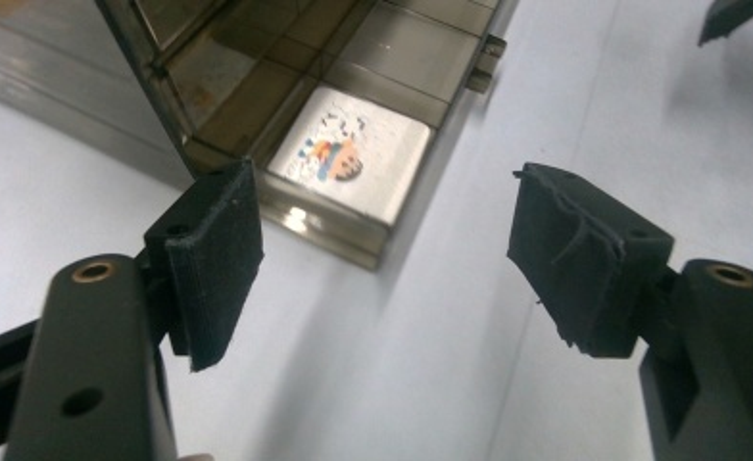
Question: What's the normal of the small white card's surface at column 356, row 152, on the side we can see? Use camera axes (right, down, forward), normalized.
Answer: x=0.08, y=-0.43, z=-0.90

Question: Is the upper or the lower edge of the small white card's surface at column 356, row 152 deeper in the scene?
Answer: upper

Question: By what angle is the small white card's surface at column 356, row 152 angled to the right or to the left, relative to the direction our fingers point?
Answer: right by 3 degrees

